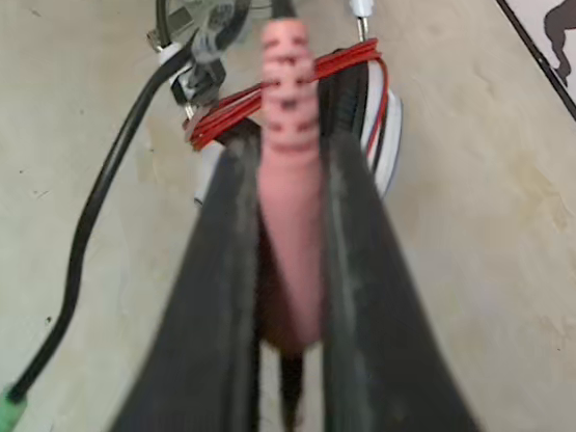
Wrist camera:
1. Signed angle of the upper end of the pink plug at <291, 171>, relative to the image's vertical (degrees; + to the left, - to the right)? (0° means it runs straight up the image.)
1
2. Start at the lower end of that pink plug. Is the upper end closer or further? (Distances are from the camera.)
Closer
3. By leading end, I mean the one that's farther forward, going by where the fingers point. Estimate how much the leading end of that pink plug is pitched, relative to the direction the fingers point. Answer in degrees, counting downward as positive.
-45
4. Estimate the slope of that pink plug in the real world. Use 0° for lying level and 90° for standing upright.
23 degrees
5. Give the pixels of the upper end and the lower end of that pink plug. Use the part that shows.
<287, 19> and <296, 354>
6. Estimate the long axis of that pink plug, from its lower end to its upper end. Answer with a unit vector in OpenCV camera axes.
(-0.03, -0.98, -0.21)
